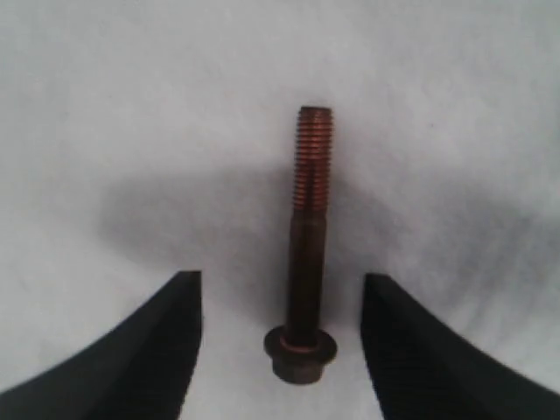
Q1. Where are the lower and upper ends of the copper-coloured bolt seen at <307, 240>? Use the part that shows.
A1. <297, 384> and <316, 106>

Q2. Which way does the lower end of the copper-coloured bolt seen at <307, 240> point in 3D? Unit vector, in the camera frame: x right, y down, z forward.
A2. (-0.05, 0.98, 0.21)

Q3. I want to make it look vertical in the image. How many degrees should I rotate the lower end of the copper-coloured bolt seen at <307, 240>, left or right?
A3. Turn it right by 4°.

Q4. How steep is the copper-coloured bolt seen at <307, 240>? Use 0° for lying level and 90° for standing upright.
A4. 5°.

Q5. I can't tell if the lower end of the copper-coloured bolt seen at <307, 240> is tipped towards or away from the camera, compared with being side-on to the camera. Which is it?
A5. Away.

